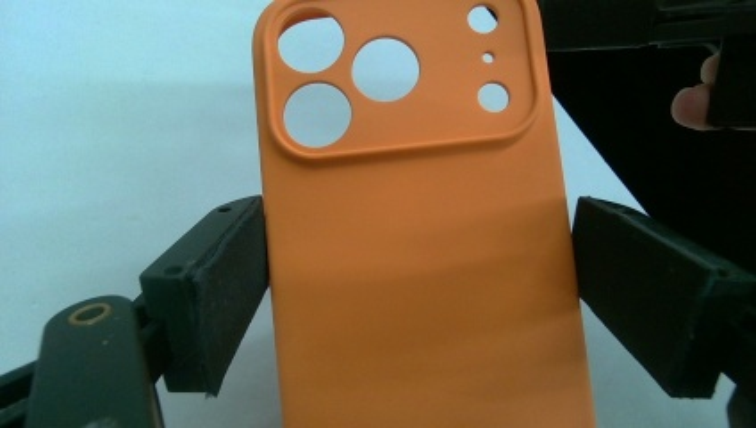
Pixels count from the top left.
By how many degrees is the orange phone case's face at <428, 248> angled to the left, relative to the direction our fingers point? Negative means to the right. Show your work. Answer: Normal (right, down, forward): (-0.03, -0.06, -1.00)
Fingers: (0.00, -0.30, 0.95)
Result: 2
